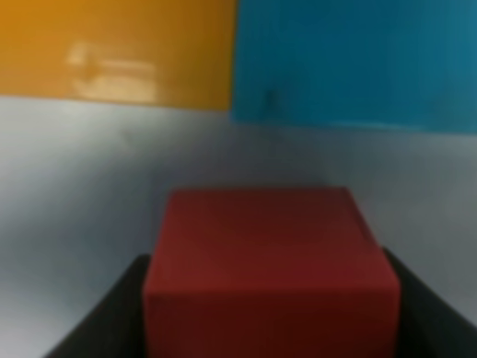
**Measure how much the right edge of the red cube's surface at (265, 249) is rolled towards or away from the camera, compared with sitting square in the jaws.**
towards by 2°

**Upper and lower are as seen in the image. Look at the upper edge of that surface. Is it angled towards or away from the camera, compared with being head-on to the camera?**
away

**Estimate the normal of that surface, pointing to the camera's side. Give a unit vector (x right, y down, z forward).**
x=-0.01, y=-0.89, z=-0.47

